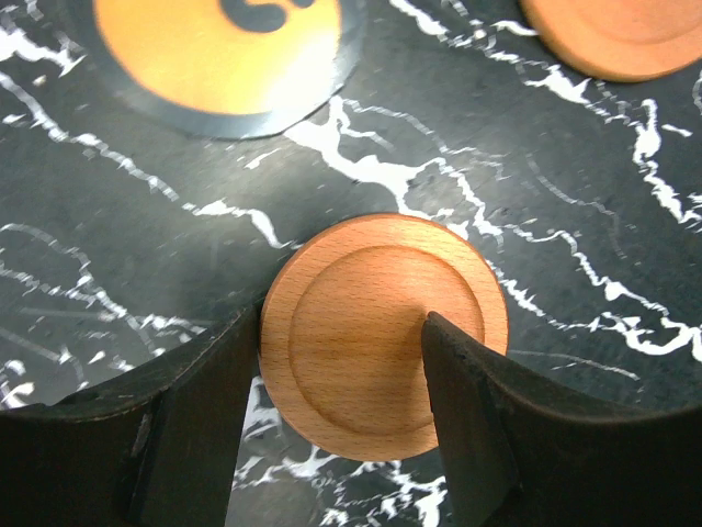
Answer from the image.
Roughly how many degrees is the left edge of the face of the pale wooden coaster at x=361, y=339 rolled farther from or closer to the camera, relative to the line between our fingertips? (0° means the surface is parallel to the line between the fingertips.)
6 deg closer to the camera.
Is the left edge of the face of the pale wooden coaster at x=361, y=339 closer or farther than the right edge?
Closer.
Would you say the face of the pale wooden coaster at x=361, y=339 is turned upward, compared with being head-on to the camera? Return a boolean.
False
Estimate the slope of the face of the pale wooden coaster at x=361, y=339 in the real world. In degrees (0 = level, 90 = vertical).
1 deg.
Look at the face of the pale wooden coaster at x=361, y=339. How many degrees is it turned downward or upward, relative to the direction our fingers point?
40 deg upward.
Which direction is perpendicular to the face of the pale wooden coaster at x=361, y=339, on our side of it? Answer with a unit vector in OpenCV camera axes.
(0.12, 0.16, -0.98)
